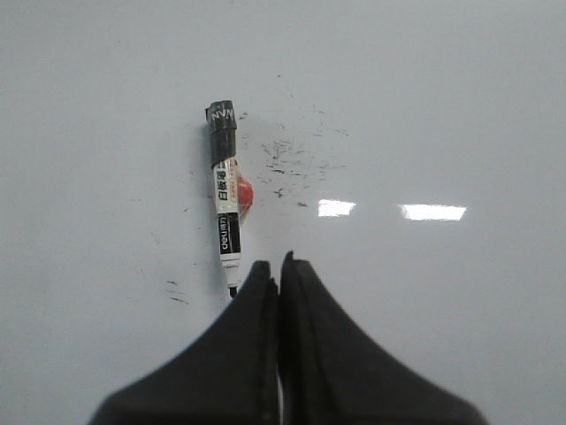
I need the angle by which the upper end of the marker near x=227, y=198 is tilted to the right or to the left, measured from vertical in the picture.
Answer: Left by 4°.
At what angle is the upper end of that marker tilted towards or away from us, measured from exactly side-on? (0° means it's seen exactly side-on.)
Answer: Away by 3°.
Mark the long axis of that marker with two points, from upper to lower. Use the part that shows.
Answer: x=220, y=100 and x=233, y=297
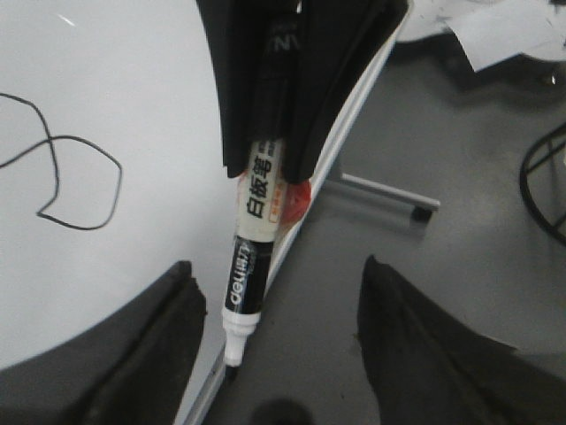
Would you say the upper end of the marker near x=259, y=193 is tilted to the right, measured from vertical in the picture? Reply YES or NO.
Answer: YES
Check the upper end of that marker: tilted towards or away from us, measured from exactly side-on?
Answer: Towards.
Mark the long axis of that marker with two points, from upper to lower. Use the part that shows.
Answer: x=285, y=13 and x=233, y=375
